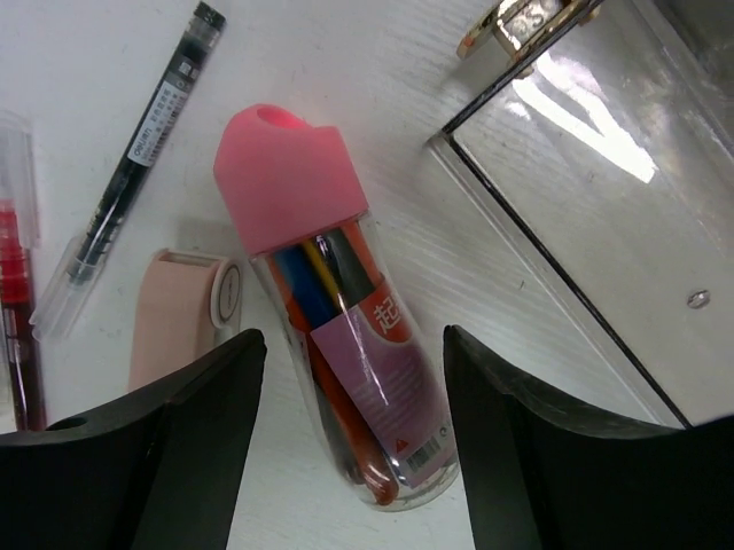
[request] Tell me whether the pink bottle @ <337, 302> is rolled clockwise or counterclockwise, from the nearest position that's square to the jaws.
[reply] counterclockwise
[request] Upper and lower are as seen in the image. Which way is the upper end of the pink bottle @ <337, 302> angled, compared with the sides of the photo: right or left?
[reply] left
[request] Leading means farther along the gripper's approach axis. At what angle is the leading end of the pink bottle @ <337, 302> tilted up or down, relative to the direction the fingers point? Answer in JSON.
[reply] {"direction": "up", "degrees": 48}
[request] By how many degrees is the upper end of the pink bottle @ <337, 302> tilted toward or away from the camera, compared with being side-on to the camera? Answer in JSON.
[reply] {"direction": "toward", "degrees": 11}
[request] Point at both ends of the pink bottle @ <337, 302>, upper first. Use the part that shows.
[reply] <256, 104> and <420, 504>
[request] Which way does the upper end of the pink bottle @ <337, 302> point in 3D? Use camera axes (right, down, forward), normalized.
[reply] [-0.37, -0.92, -0.13]
